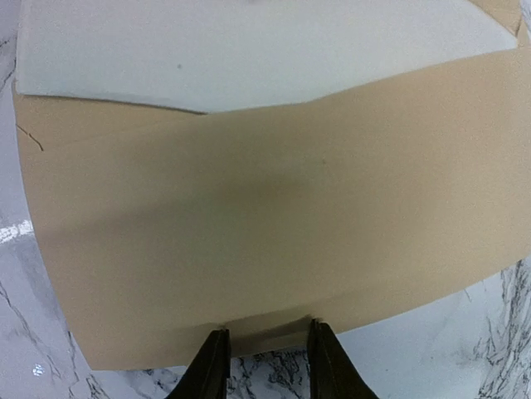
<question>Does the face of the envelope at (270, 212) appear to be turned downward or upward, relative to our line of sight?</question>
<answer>down</answer>
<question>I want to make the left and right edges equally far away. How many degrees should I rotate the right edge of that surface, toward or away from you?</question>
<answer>turn it toward me by 4 deg</answer>
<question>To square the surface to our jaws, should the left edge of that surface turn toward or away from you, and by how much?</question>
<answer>turn it away from me by 1 deg</answer>
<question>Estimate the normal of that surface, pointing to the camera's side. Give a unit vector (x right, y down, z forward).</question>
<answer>(0.04, 0.10, -0.99)</answer>
